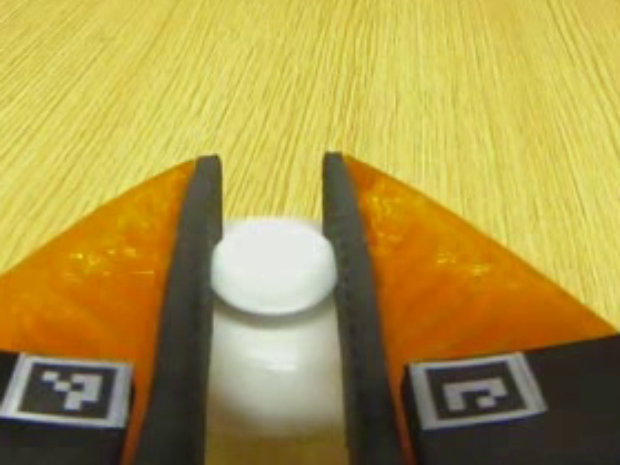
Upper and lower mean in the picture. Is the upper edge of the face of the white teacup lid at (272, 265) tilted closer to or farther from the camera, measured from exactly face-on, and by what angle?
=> Farther by 34°
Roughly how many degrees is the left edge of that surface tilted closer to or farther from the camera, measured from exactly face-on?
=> Closer by 1°
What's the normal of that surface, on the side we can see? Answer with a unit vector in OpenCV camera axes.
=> (0.05, -0.61, -0.79)
